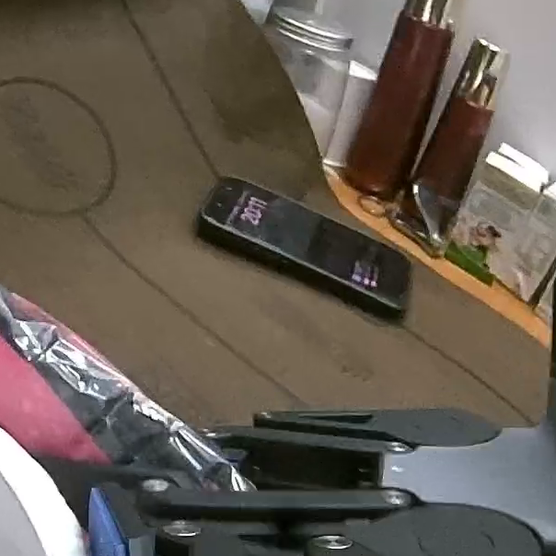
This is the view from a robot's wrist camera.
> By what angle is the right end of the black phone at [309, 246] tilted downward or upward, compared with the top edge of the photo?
25 degrees downward
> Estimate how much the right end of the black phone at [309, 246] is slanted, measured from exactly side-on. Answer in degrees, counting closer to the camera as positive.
-2
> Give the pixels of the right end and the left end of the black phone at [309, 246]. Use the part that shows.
[412, 296] and [202, 200]
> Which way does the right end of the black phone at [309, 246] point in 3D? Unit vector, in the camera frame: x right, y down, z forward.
(0.92, 0.40, 0.01)
